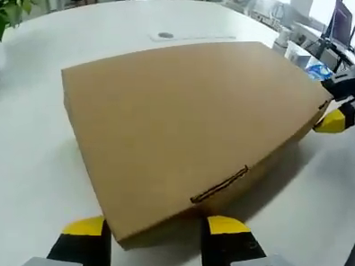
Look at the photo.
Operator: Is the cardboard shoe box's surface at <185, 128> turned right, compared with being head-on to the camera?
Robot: Yes.
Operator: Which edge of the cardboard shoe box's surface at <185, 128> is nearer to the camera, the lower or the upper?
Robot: The lower edge.
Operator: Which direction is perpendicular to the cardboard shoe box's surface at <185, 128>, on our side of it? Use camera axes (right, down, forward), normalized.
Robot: (0.17, -0.62, -0.77)
